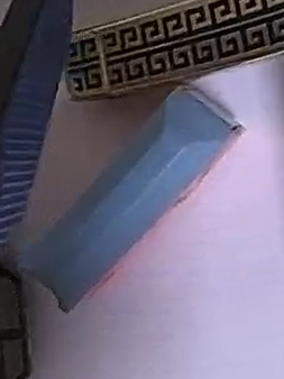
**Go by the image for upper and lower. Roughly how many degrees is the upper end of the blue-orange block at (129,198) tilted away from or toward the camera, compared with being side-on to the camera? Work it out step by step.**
Ends: upper (217,102); lower (38,290)
Axis, lower to upper (right, down, forward): (0.64, -0.73, -0.23)
Result: toward the camera by 15 degrees

